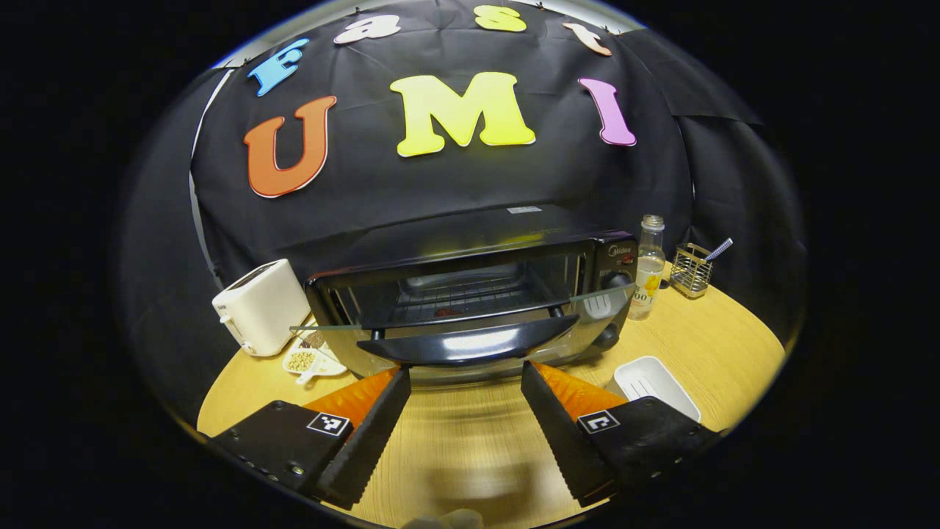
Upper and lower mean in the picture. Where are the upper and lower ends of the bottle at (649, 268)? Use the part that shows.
(652, 215) and (638, 320)
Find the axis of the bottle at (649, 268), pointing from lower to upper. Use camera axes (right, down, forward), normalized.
x=-0.05, y=-0.97, z=-0.22
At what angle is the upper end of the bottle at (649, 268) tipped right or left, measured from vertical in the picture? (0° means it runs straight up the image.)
right by 8 deg
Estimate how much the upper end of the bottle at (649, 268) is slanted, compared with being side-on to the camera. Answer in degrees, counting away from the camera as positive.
-13
